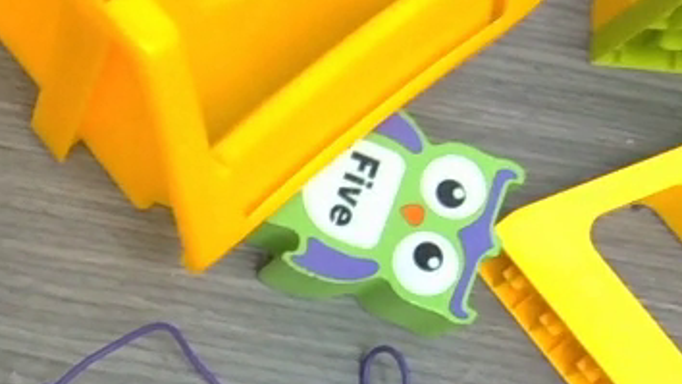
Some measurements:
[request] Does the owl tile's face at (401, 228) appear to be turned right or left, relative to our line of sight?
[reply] right
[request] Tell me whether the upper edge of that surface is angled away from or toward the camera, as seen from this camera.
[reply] away
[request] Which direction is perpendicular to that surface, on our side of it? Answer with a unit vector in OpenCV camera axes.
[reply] x=0.42, y=-0.34, z=-0.84
